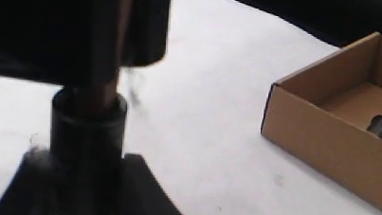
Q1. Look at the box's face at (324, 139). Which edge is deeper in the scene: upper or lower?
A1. Lower

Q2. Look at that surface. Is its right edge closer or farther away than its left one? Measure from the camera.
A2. Closer

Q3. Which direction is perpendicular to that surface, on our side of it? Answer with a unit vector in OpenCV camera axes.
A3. x=-0.69, y=0.32, z=-0.65

